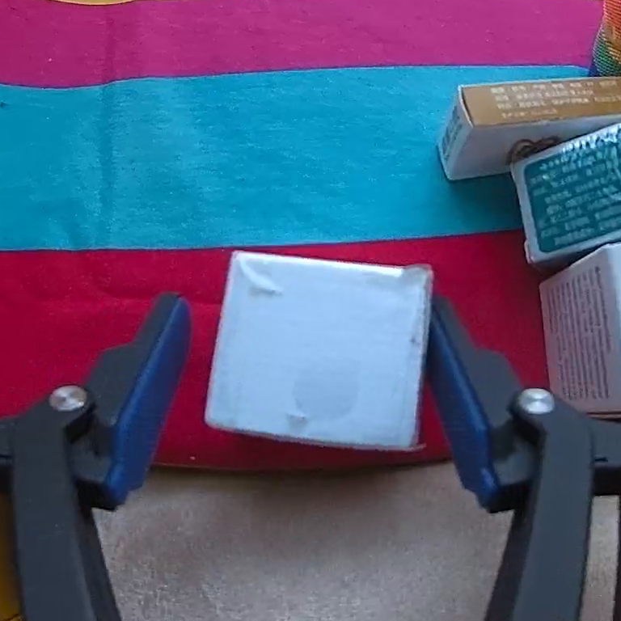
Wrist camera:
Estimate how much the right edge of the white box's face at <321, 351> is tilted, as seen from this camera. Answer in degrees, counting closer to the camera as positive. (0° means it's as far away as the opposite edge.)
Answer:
2
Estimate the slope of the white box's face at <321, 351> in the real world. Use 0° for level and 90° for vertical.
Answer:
3 deg
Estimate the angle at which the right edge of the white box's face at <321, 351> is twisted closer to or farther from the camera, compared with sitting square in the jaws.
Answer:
closer by 4 deg
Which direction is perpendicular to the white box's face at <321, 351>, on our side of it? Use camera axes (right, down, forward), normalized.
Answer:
(-0.05, -0.16, -0.99)
